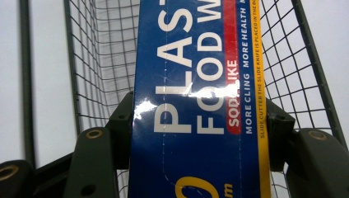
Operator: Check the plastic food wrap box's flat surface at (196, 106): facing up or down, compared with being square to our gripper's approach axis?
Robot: Up
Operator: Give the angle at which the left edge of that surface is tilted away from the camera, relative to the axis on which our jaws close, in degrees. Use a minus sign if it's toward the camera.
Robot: 5
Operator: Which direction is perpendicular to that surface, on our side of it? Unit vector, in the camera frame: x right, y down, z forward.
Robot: [-0.08, -0.17, -0.98]
